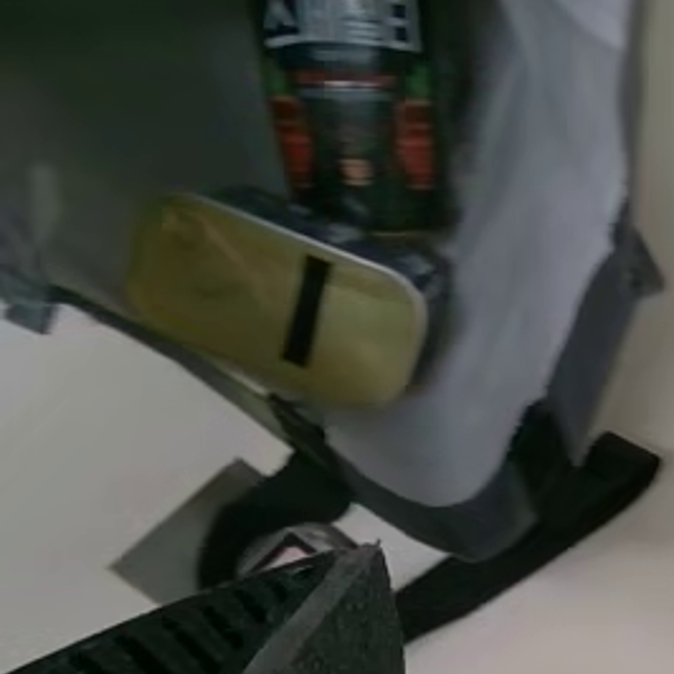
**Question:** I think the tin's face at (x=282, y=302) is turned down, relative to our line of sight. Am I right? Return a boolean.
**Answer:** True

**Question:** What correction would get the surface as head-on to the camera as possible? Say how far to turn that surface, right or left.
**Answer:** Turn it right by 26°.

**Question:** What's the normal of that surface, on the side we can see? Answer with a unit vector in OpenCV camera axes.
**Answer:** (-0.39, 0.24, -0.89)

